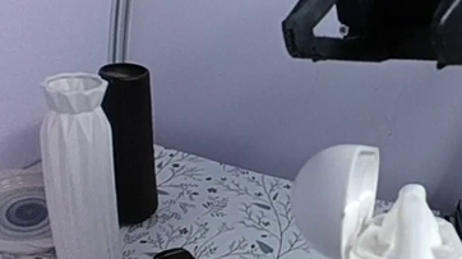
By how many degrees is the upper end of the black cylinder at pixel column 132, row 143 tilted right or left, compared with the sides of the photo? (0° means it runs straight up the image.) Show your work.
Ends: upper column 127, row 63; lower column 142, row 222
Result: 5 degrees left
